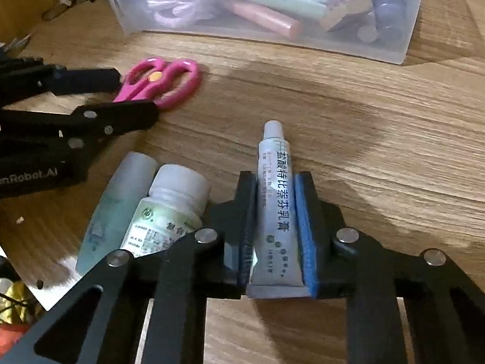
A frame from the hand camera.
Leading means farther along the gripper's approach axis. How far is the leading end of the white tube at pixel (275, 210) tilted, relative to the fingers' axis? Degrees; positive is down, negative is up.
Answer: -23
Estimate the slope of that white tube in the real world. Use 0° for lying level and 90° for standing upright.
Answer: 10°
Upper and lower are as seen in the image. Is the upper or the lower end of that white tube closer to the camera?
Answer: the lower end
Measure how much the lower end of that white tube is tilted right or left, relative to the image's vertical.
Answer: right by 1°
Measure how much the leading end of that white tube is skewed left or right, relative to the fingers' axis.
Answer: 0°
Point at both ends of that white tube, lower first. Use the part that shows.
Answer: (277, 298) and (274, 120)
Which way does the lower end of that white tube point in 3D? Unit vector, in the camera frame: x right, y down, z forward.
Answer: (-0.07, 0.78, -0.62)
